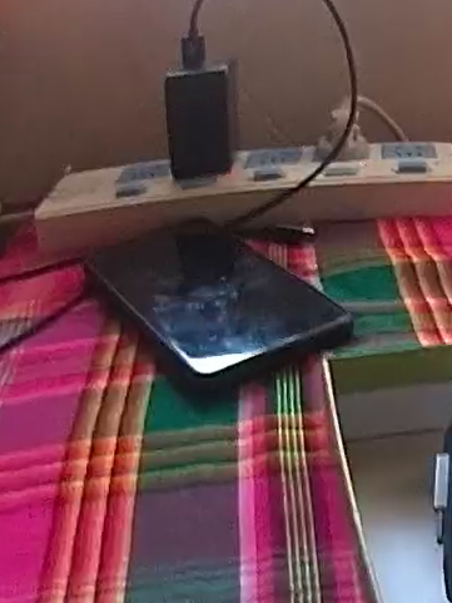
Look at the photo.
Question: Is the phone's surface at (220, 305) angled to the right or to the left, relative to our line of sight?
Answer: To the left

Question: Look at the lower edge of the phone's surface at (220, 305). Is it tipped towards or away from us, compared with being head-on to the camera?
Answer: Towards us

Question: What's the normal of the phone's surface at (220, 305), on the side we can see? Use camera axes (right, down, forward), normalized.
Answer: (-0.12, -0.88, -0.46)

